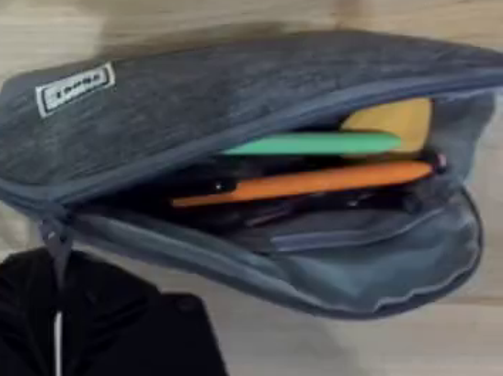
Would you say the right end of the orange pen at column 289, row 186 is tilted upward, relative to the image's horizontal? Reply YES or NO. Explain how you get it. Ends: right column 432, row 166; left column 171, row 203
Result: YES
